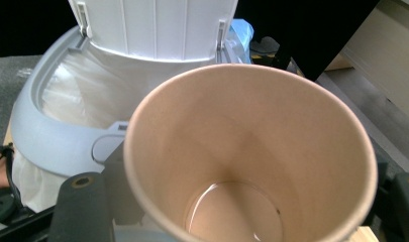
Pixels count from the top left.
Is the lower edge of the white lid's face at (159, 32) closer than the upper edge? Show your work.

Normal (right, down, forward): (0.01, 0.66, -0.75)
Result: no

